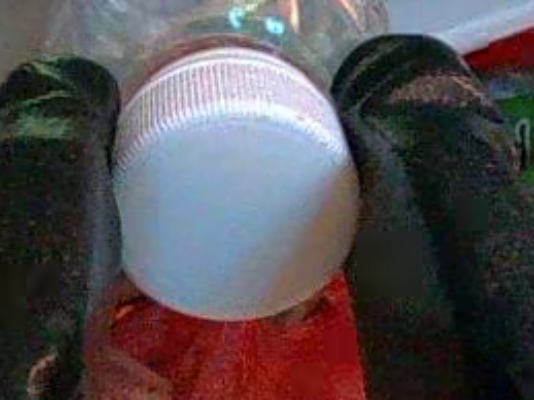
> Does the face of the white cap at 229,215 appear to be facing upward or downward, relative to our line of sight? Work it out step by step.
Normal (right, down, forward): (0.02, 0.47, -0.88)
Result: down
